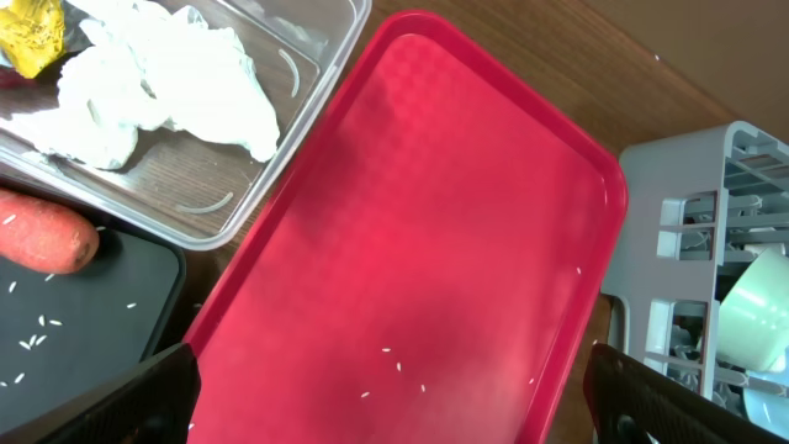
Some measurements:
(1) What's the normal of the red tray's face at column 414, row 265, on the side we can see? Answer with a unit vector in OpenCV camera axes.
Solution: (0.35, -0.11, -0.93)
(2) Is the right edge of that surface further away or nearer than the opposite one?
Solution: further away
